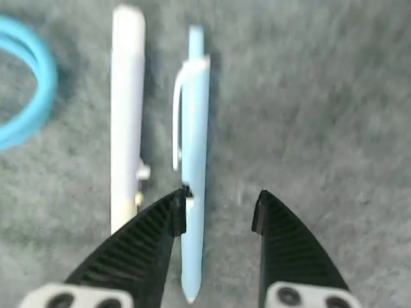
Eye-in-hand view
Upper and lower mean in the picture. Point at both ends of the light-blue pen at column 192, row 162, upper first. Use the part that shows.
column 193, row 25 and column 192, row 303

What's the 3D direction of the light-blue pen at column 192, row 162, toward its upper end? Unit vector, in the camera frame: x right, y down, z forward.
[0.02, -0.93, -0.36]

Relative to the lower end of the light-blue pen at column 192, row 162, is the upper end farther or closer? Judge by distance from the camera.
closer

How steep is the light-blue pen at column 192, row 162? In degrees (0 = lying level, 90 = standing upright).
2°

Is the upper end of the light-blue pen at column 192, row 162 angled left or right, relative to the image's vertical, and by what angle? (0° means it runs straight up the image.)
0°

